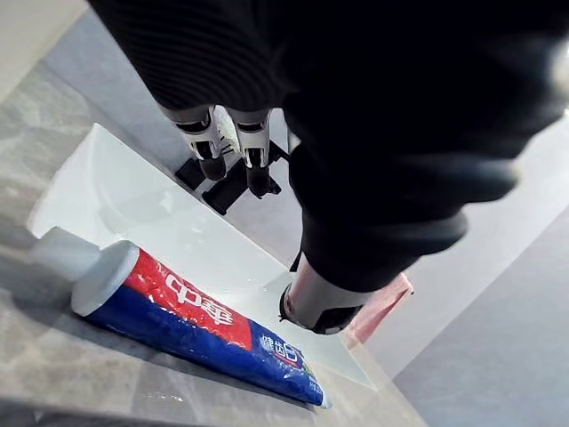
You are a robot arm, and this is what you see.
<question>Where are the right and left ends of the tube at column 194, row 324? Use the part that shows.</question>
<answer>column 332, row 396 and column 36, row 243</answer>
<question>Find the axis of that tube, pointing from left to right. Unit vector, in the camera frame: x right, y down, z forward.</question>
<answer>(0.54, 0.63, 0.56)</answer>
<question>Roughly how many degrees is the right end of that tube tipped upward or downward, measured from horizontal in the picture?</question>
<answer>downward by 27°</answer>
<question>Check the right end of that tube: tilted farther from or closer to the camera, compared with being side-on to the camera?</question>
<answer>farther from the camera</answer>
